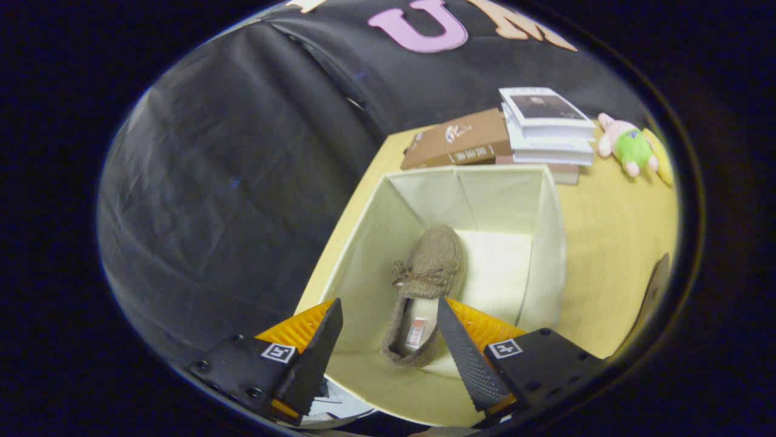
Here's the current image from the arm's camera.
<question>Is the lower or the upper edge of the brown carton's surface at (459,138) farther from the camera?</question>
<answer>The upper edge</answer>
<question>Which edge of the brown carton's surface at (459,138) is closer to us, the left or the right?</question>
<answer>The right edge</answer>
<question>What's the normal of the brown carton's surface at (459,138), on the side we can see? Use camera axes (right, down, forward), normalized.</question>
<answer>(-0.66, -0.51, -0.55)</answer>
